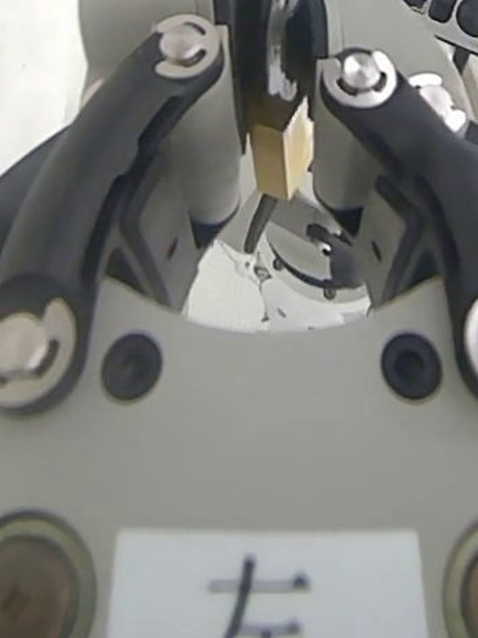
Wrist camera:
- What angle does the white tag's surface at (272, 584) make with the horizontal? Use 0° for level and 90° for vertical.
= 86 degrees
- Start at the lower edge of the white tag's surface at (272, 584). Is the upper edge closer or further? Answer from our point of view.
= further
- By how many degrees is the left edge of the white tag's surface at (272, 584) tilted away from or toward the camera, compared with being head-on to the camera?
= 0 degrees
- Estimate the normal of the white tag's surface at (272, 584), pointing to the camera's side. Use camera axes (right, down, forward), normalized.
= (-0.03, -0.43, -0.90)
